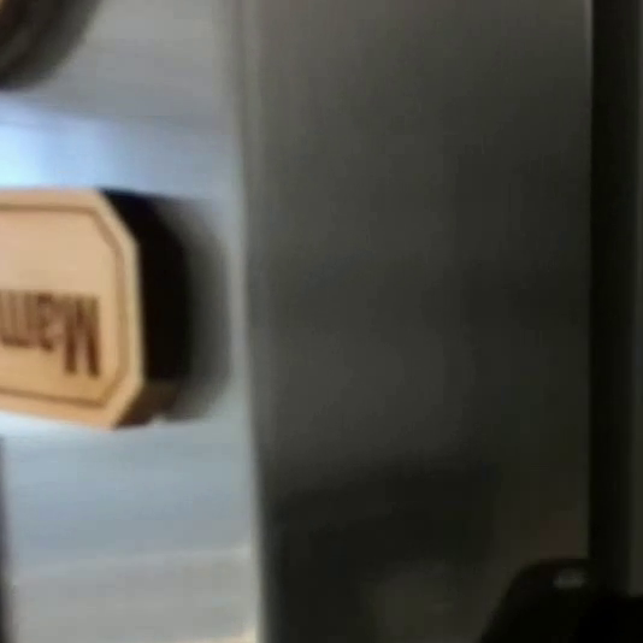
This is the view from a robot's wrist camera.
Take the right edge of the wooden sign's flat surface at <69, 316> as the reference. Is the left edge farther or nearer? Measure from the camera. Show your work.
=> Normal (right, down, forward): x=-0.77, y=0.02, z=-0.64
Result: farther
